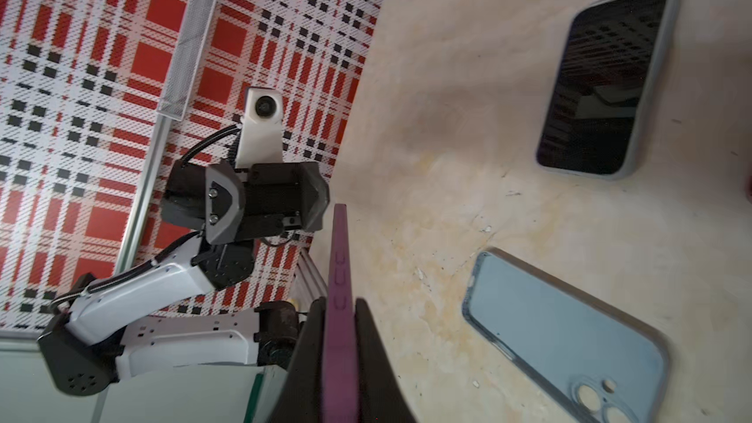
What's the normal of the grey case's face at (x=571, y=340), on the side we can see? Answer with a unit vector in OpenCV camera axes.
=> x=-0.83, y=-0.19, z=-0.52
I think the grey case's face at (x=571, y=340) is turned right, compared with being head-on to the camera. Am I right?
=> no
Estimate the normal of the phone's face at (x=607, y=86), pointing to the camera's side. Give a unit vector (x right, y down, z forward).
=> x=-0.85, y=-0.19, z=-0.50
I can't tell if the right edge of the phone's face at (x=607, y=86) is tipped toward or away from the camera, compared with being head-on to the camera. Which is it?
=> toward the camera
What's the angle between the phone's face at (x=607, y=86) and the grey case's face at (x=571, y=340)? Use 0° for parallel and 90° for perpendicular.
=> 1 degree
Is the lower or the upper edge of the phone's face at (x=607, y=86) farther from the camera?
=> the upper edge
